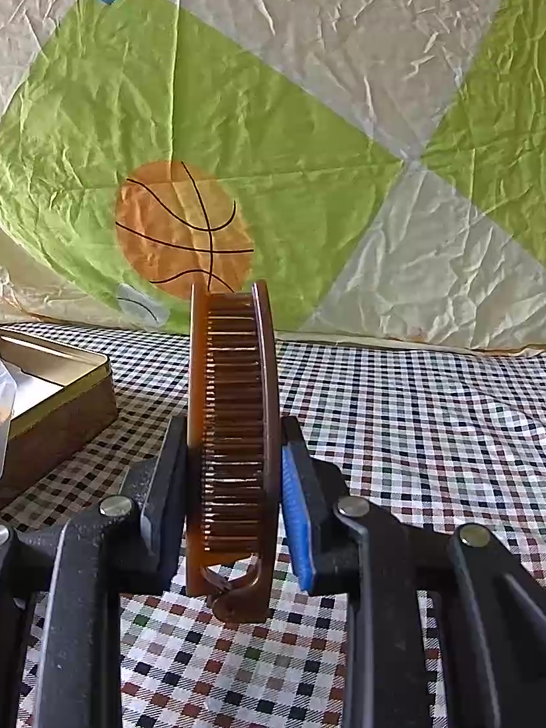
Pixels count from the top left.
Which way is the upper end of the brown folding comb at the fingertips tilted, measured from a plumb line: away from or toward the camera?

away from the camera

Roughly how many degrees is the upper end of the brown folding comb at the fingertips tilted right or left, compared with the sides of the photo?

2 degrees right

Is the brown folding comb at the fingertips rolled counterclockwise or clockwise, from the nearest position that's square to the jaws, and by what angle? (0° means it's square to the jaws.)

3 degrees clockwise

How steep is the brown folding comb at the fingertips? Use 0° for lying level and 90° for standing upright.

51 degrees

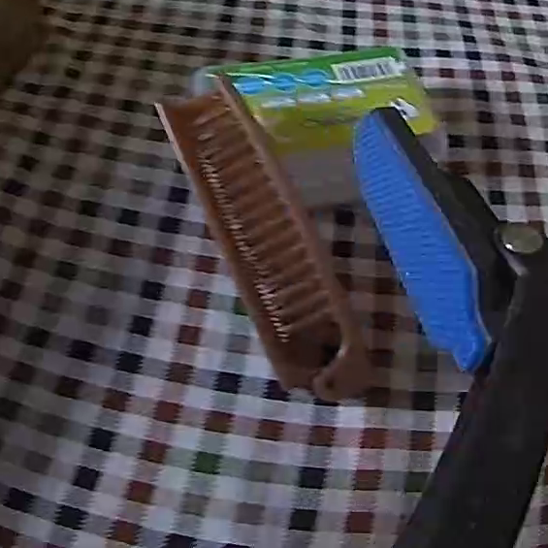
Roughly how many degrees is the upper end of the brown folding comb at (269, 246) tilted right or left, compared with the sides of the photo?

24 degrees left

